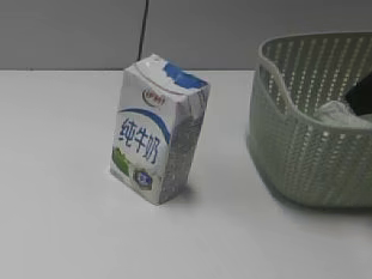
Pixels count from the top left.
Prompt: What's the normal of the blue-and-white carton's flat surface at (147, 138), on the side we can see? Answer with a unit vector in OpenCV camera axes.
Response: [-0.68, 0.25, -0.69]

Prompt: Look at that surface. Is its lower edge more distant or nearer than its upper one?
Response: More distant

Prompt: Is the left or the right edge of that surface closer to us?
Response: Right

